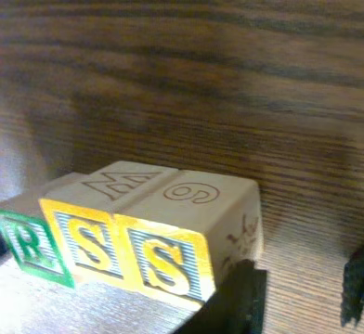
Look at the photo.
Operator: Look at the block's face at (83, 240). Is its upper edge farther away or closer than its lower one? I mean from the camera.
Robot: Closer.
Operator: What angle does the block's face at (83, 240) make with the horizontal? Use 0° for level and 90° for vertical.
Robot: 2°.
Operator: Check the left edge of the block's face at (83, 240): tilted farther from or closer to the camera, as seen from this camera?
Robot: Farther.
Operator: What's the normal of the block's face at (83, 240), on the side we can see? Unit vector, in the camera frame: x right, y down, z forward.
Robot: [-0.60, 0.37, -0.71]
